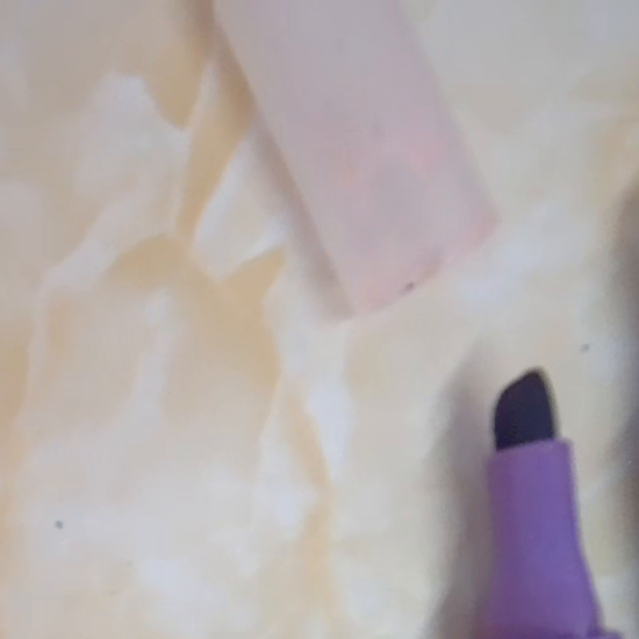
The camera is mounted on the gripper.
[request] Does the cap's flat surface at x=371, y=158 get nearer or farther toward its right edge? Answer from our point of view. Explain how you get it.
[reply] Normal (right, down, forward): [0.31, -0.32, -0.90]
Result: Farther.
